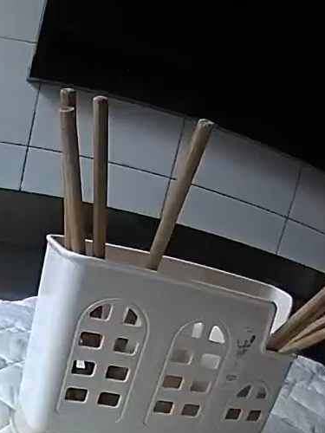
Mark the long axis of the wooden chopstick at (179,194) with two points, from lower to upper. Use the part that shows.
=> (149,269) and (207,120)
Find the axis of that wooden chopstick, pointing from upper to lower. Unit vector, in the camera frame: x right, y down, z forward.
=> [-0.34, 0.85, 0.40]
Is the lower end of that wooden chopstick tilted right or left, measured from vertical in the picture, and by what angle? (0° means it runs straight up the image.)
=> 21° left
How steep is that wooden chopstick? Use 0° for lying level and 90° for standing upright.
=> 69°
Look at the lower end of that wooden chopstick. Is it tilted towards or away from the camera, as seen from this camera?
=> away from the camera
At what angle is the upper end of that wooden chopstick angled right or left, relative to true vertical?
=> 7° right
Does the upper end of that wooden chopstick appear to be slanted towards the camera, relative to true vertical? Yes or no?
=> yes
